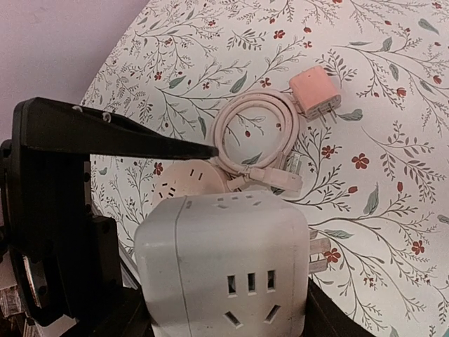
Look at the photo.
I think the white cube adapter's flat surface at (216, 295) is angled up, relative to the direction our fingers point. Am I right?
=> Yes
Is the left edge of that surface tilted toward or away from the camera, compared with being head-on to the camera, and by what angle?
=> 3 deg toward
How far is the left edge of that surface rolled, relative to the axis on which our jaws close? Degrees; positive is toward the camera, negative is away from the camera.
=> 5
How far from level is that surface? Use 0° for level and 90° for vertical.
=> 35 deg
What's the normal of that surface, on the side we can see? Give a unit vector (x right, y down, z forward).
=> (0.07, 0.07, -0.99)
